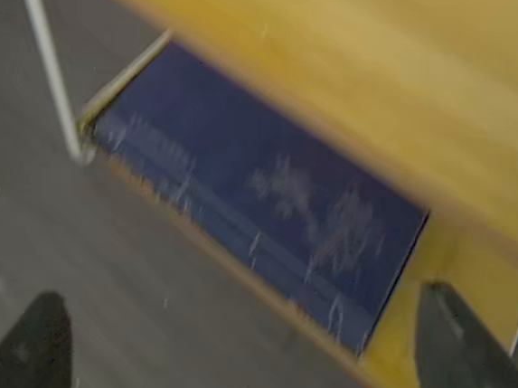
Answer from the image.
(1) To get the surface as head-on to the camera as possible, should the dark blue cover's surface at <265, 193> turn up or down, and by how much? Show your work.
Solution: Normal (right, down, forward): (0.01, -0.37, -0.93)
Result: turn it 22° down
